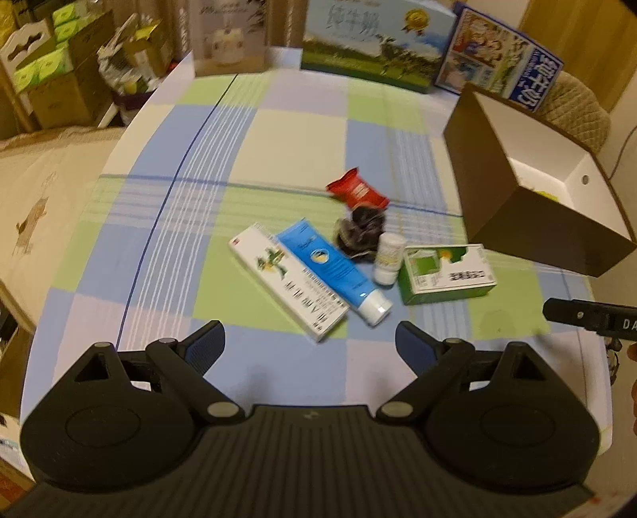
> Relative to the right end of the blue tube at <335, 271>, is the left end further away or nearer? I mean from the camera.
further away
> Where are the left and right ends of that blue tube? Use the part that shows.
<286, 224> and <384, 318>
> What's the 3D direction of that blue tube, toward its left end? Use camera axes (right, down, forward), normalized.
x=-0.62, y=-0.60, z=0.50
